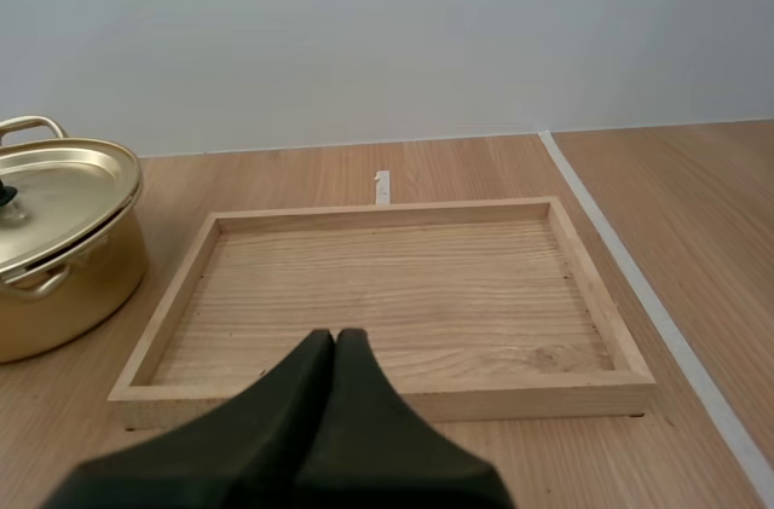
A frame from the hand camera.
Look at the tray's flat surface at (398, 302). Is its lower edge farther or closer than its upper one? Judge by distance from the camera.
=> Closer
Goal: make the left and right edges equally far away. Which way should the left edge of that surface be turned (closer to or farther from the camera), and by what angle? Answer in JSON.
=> {"turn": "closer", "degrees": 4}
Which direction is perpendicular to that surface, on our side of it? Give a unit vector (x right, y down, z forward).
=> x=-0.07, y=-0.76, z=-0.65
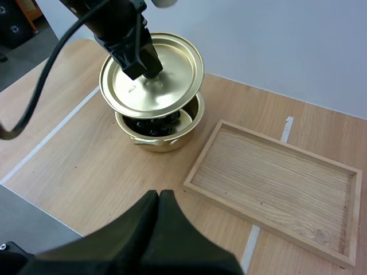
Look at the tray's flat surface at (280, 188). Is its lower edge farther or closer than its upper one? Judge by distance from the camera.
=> Closer
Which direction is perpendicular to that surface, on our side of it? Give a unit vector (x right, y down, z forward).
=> x=-0.05, y=-0.58, z=-0.82
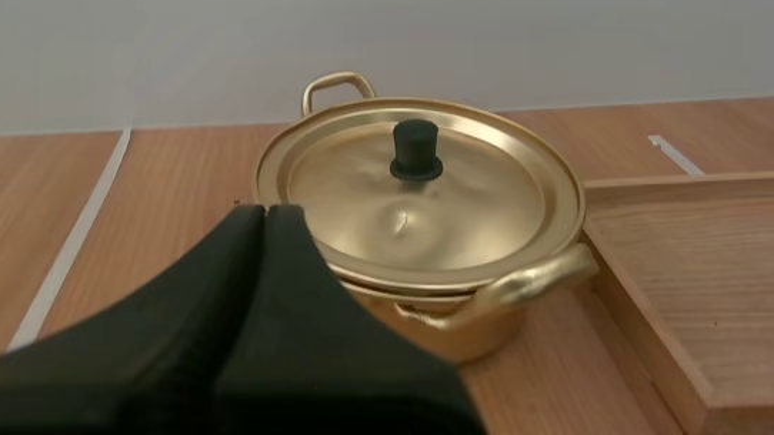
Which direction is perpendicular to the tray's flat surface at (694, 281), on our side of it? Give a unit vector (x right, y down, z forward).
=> x=0.02, y=-0.78, z=-0.62
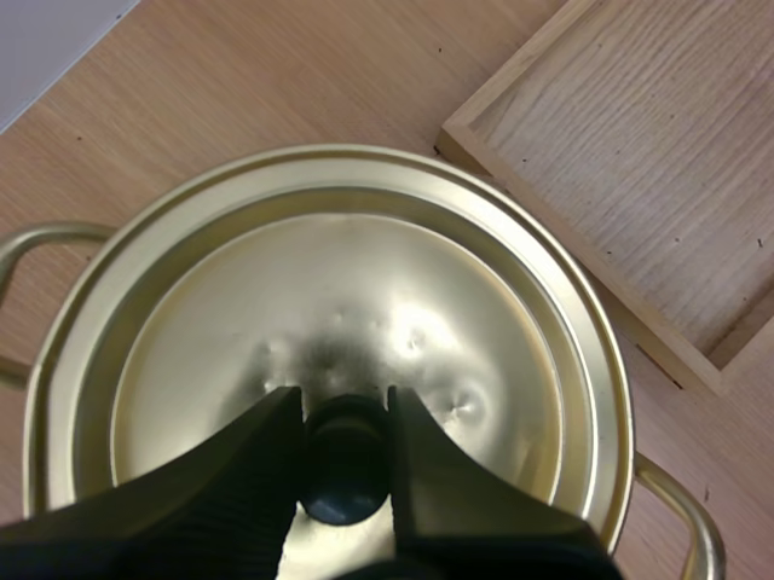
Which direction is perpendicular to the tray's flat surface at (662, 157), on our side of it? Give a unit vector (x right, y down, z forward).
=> x=0.00, y=-0.04, z=-1.00
